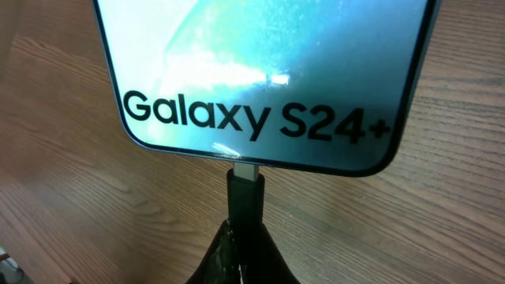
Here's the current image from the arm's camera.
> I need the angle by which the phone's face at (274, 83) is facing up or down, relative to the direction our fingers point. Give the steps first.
Normal (right, down, forward): x=-0.22, y=0.39, z=-0.90
Fingers: x=0.00, y=-0.42, z=0.91
Result: 1° up
